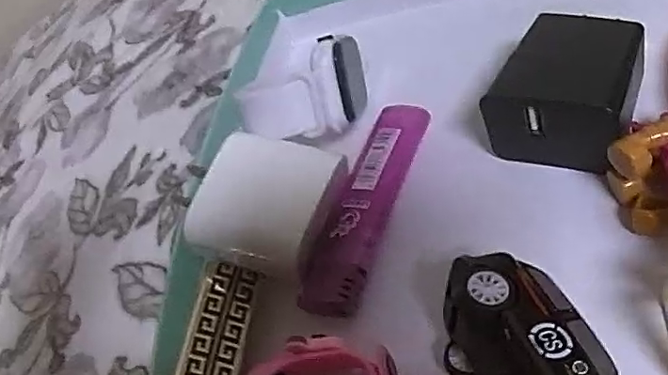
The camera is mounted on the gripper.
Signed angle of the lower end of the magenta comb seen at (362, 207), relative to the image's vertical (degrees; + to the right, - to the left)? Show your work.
Ends: lower (318, 314); upper (412, 103)
Result: -24
